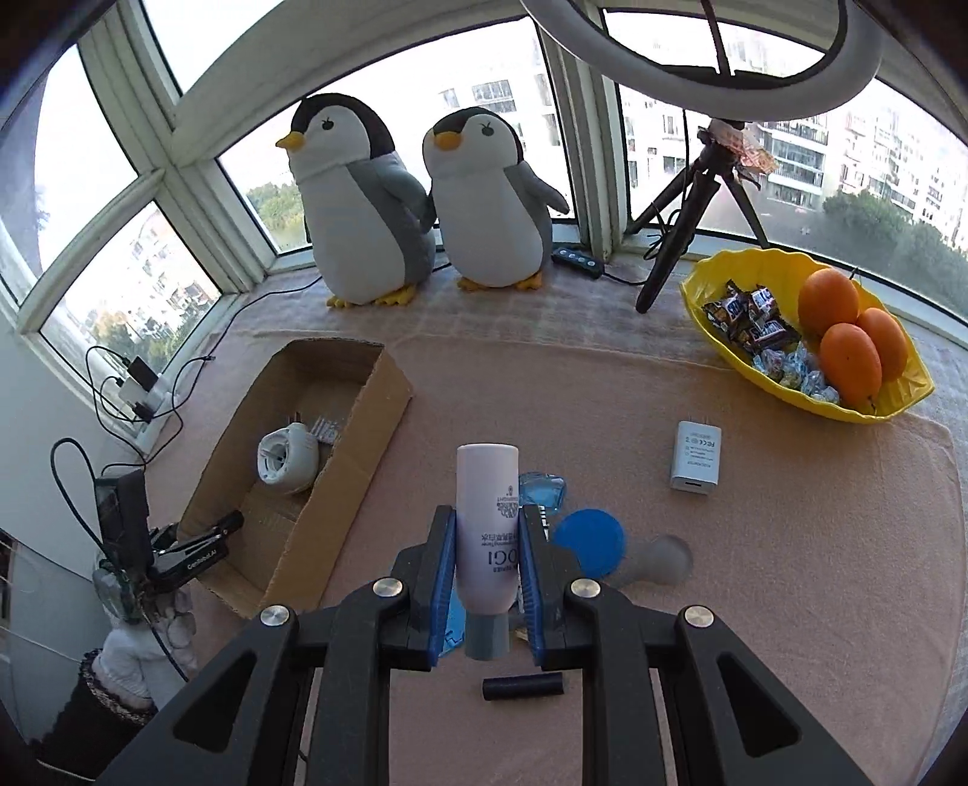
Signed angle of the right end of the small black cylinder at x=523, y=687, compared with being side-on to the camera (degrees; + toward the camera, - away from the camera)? 7
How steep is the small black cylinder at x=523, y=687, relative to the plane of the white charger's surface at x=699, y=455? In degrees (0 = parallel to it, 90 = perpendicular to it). 4 degrees
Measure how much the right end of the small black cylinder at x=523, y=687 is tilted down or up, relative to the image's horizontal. 4 degrees up
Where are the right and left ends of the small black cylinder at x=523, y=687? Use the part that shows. x=563, y=683 and x=482, y=689
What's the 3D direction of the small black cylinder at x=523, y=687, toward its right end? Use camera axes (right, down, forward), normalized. (0.98, -0.17, -0.12)
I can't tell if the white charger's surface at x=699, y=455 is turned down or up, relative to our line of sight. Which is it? up
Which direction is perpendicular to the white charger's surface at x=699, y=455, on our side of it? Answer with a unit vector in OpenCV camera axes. (-0.26, -0.56, -0.79)
